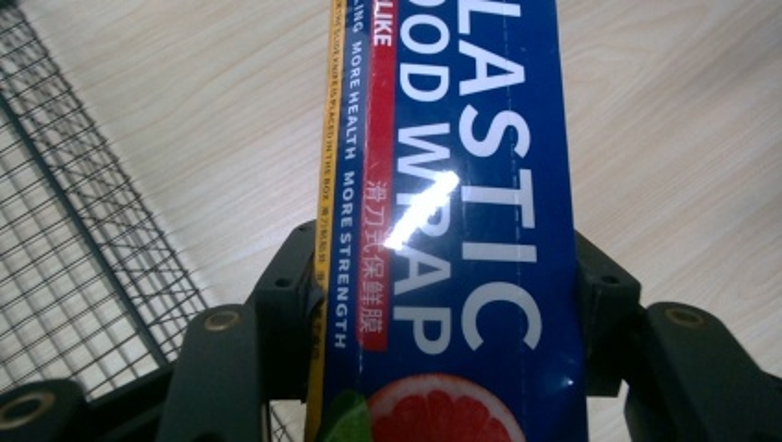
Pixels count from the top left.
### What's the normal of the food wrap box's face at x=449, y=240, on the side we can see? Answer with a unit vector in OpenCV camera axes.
[0.07, -0.26, -0.96]

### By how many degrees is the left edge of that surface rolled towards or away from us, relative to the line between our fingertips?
towards by 4 deg

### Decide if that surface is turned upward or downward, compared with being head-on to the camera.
up

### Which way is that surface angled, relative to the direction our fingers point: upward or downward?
up

